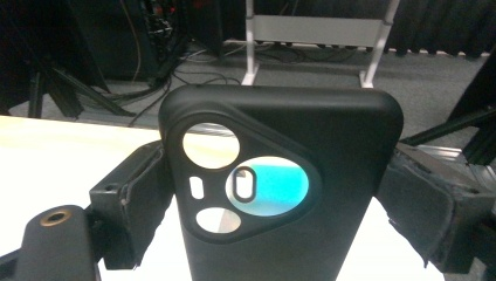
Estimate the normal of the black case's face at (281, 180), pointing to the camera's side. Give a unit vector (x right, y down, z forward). (-0.01, 0.45, -0.89)
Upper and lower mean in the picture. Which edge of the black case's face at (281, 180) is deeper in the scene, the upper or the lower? Lower.
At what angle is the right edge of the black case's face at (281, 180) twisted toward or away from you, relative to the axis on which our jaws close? Toward by 1 deg.
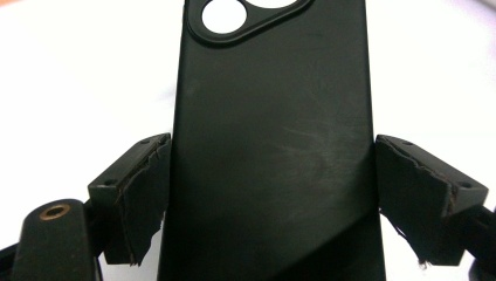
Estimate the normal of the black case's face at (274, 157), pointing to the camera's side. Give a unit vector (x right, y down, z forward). (-0.09, -0.19, -0.98)
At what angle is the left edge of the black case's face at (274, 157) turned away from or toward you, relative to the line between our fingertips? Away by 5 deg.
